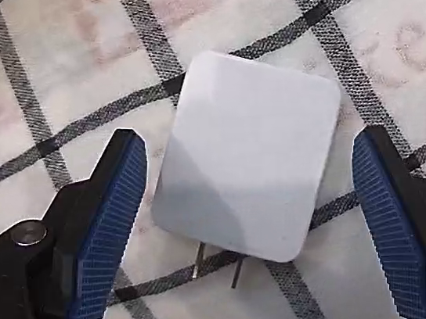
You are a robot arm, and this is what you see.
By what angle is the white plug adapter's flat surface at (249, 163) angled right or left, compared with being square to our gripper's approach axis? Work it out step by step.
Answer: Normal (right, down, forward): (-0.14, 0.09, -0.99)
Fingers: (0.06, -0.53, 0.85)
Result: Left by 5 degrees.
